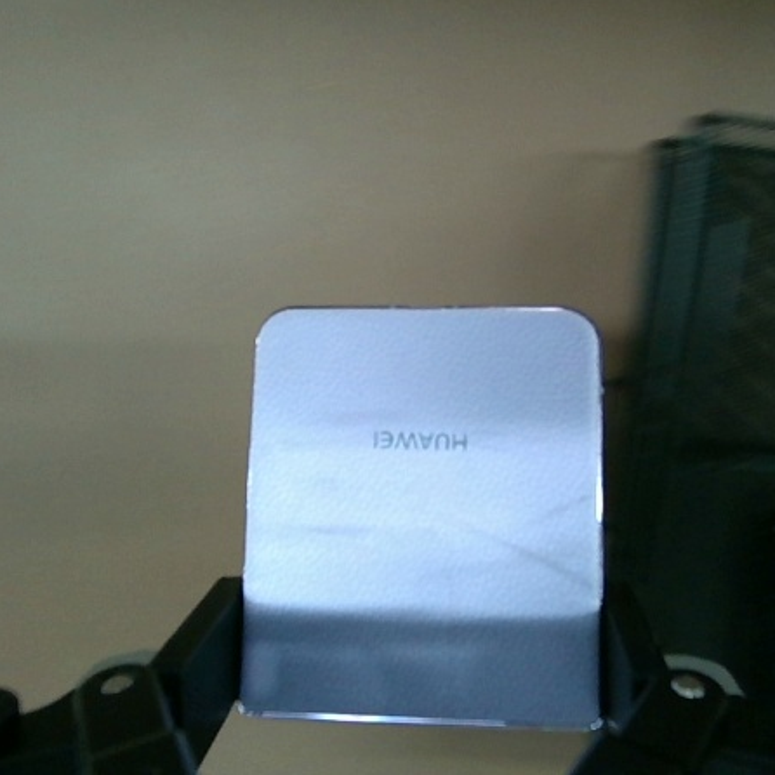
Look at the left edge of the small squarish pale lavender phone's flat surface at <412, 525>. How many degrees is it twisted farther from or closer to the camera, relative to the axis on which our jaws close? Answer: Farther from the camera by 4 degrees
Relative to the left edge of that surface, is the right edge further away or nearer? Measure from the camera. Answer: Nearer
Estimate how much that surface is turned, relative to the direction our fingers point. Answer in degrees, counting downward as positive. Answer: -21
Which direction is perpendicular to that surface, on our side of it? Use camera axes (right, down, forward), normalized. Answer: [-0.19, -0.21, -0.96]
